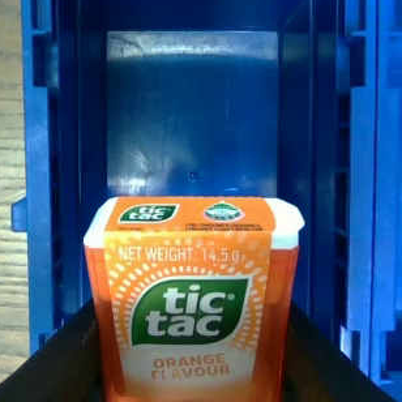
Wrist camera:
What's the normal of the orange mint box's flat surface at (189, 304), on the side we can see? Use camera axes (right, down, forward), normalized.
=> x=0.00, y=0.36, z=-0.93
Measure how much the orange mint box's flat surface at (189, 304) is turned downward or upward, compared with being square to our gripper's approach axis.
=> 10° upward
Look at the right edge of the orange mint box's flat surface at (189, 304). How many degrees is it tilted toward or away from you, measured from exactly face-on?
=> 2° toward me
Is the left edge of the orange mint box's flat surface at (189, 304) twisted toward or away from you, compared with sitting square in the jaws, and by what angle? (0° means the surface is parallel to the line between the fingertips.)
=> 2° toward me
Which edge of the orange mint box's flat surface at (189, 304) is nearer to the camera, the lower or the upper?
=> the upper edge
